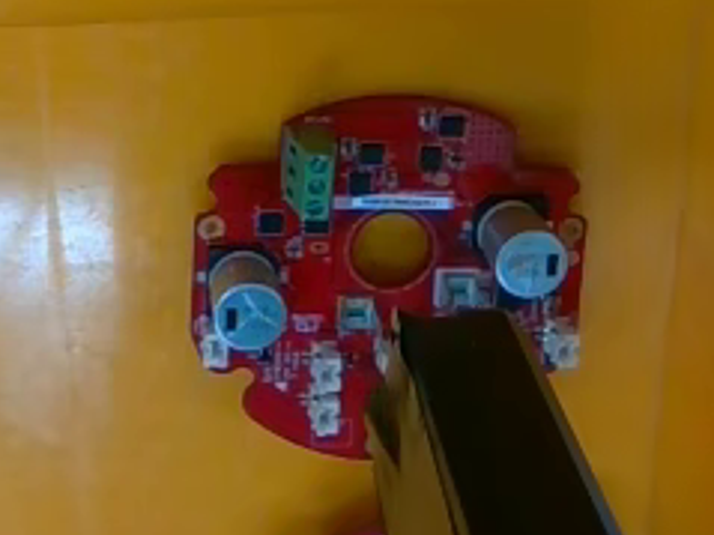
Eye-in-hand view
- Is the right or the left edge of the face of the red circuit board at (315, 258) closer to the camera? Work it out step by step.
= Normal (right, down, forward): x=0.18, y=0.48, z=-0.86
Result: the left edge
